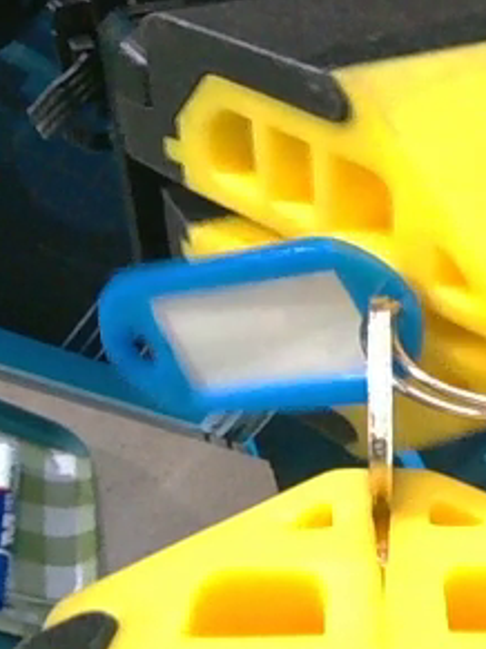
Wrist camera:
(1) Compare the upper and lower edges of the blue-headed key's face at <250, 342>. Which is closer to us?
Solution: the upper edge
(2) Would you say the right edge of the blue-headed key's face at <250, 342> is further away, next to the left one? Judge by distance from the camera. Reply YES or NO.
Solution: NO
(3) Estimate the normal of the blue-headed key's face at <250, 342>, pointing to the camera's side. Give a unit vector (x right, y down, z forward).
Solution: [-0.67, 0.46, -0.58]
